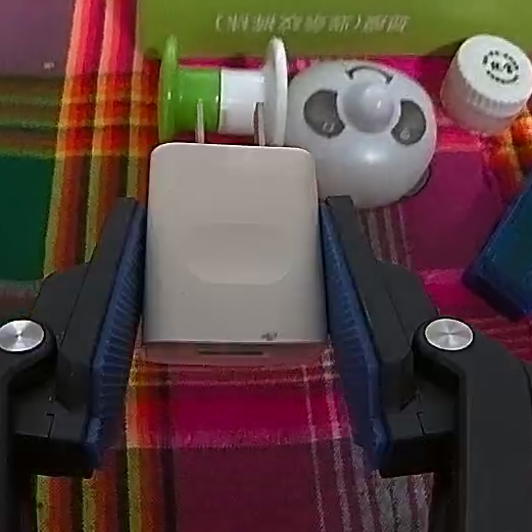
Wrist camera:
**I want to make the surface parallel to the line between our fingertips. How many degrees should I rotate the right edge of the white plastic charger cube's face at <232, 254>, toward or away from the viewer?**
turn it toward the viewer by 2°

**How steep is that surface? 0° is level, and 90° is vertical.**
5°

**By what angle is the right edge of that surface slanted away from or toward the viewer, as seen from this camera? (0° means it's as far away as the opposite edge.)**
away by 3°

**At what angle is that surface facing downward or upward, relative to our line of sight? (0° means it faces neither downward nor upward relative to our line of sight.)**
up by 17°

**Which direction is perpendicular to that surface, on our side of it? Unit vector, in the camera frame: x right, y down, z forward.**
(0.10, -0.28, -0.96)

